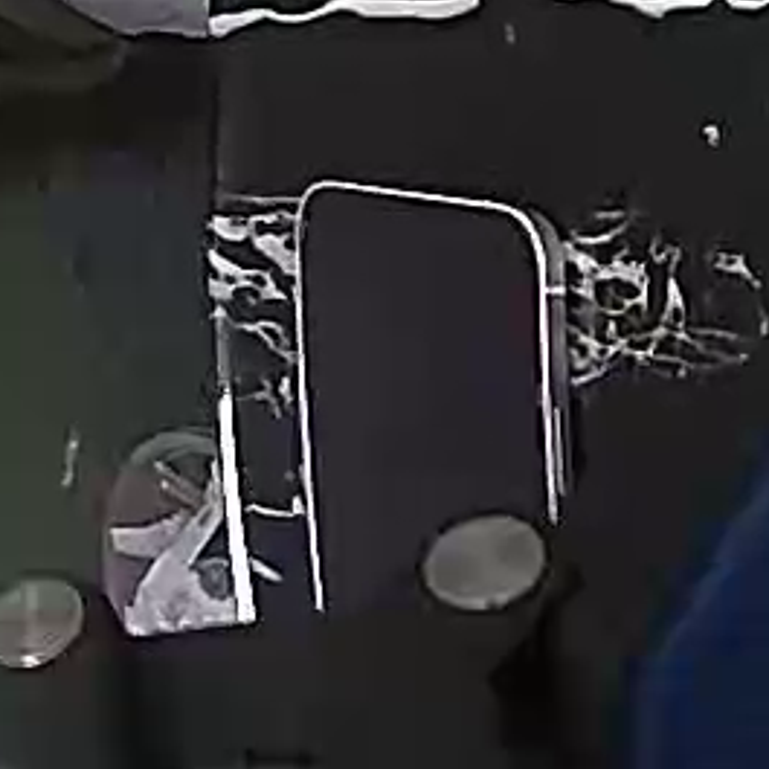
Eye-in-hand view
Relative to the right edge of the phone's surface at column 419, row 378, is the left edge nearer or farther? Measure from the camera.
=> Farther.
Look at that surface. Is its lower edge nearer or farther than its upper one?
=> Farther.
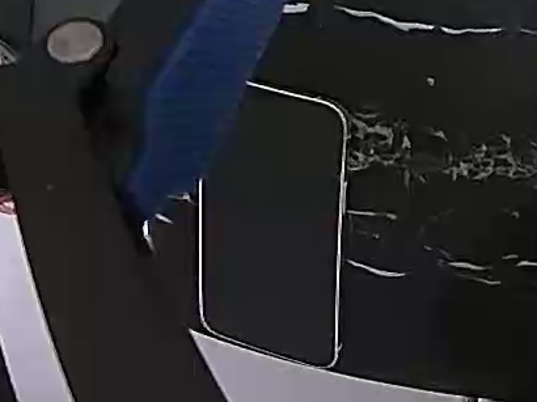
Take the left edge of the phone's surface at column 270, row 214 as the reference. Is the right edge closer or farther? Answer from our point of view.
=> Closer.
